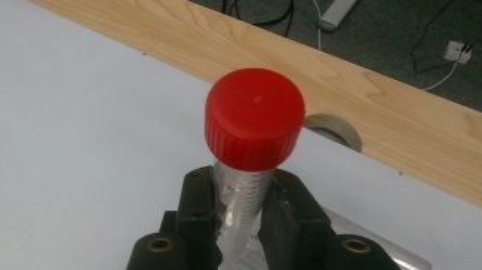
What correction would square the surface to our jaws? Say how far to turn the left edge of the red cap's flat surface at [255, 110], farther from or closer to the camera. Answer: Turn it 1° closer to the camera
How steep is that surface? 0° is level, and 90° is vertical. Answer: 3°
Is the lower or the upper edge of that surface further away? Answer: The upper edge
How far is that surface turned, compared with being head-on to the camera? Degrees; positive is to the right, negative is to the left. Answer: 9
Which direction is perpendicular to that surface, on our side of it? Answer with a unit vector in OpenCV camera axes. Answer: (0.09, -0.54, -0.84)
